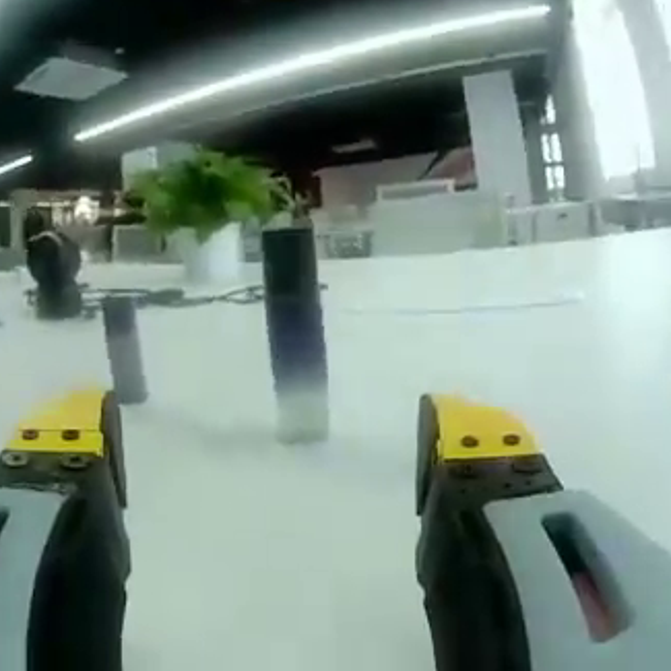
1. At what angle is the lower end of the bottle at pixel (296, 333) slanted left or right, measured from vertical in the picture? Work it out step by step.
Ends: lower (305, 441); upper (288, 223)
Result: 4 degrees right.
